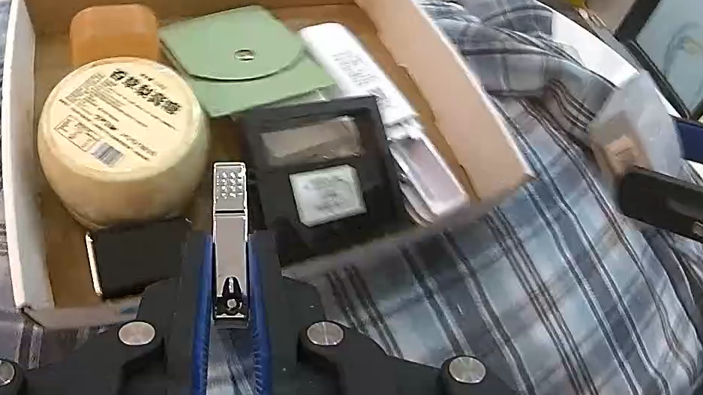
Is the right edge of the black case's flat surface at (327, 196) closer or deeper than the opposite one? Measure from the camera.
Deeper.
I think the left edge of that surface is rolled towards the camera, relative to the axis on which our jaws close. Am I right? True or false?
True.
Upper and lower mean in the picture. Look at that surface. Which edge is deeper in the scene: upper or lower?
Upper.
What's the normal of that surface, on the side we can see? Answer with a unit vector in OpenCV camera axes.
[0.62, -0.21, -0.76]
